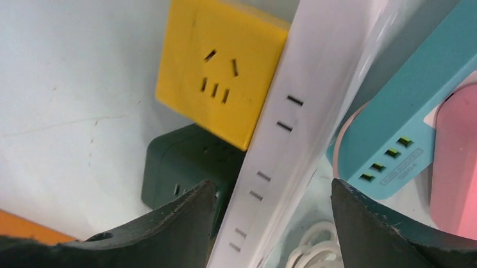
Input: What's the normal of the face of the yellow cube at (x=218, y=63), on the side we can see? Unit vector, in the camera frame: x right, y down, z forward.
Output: [-0.47, 0.28, -0.84]
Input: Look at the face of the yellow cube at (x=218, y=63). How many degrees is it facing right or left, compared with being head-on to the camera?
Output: Left by 32 deg.
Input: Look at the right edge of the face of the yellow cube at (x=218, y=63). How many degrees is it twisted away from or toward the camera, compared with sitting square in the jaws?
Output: Toward by 21 deg.
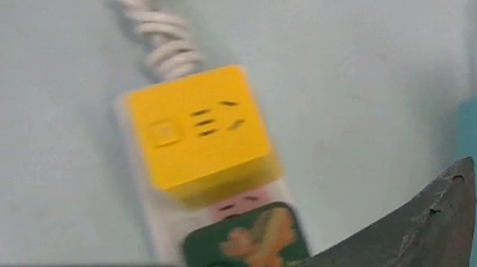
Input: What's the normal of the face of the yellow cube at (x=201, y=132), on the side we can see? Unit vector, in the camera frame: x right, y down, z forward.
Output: [-0.16, -0.32, -0.94]
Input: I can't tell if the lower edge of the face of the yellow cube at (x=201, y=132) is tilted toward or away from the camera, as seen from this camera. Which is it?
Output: Toward.
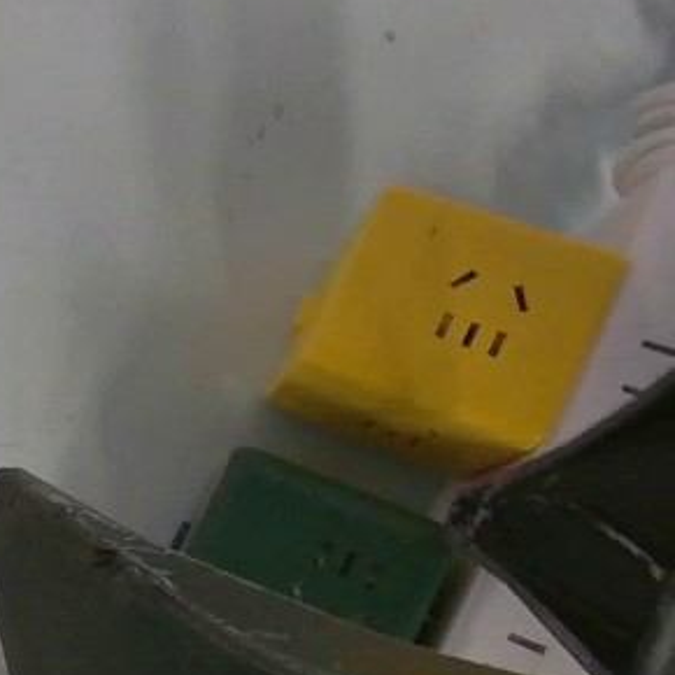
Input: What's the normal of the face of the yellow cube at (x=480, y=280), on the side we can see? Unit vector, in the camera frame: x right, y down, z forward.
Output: [0.25, -0.27, -0.93]
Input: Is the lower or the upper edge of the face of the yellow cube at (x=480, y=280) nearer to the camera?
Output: Lower.
